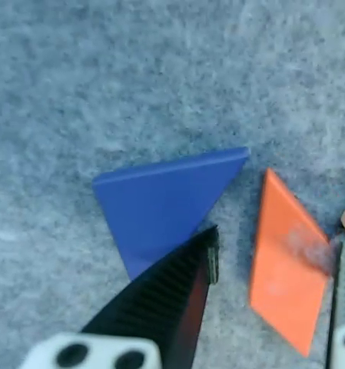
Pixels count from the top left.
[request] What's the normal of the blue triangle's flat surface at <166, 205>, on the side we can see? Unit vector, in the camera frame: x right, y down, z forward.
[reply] [-0.18, 0.44, -0.88]
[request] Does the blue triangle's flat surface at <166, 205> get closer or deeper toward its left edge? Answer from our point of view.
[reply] deeper
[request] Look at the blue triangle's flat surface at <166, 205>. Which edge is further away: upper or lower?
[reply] lower
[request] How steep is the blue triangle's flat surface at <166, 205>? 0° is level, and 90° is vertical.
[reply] 3 degrees
